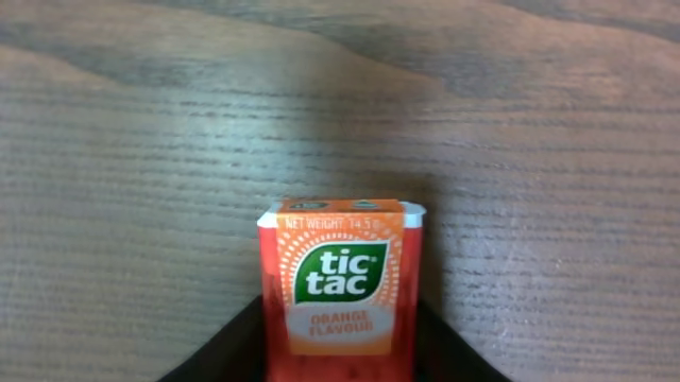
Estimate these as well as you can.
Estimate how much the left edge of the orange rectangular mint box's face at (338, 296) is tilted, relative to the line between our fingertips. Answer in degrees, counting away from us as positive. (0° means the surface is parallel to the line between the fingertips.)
-4

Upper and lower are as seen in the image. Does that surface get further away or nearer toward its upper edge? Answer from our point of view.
nearer

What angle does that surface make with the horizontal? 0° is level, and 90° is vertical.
1°

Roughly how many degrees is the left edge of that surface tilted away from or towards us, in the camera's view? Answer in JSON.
{"direction": "towards", "degrees": 1}

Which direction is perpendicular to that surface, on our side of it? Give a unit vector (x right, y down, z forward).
x=0.03, y=0.14, z=-0.99

